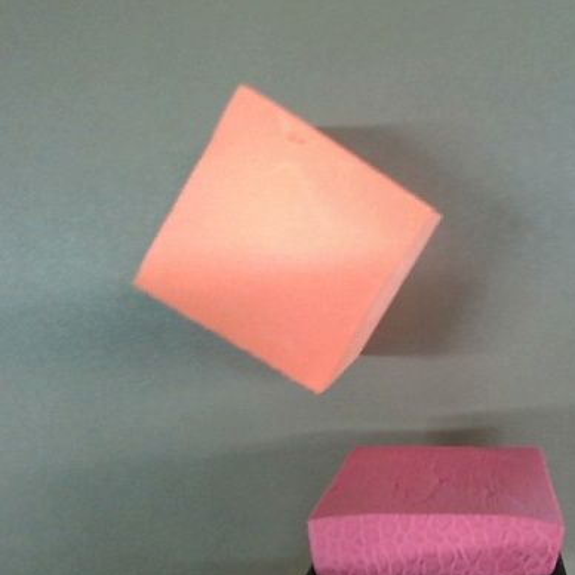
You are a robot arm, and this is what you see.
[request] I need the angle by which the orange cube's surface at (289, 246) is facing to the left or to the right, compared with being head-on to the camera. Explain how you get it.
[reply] Normal (right, down, forward): (-0.30, 0.08, -0.95)
Result: left by 17 degrees
